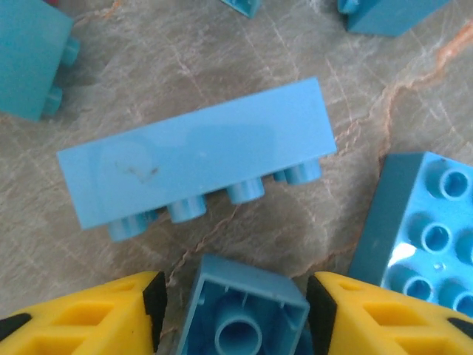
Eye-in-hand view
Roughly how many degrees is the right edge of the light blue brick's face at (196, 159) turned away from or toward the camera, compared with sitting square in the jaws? 6 degrees away from the camera
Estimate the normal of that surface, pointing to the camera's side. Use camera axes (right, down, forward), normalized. (0.09, 0.05, -0.99)
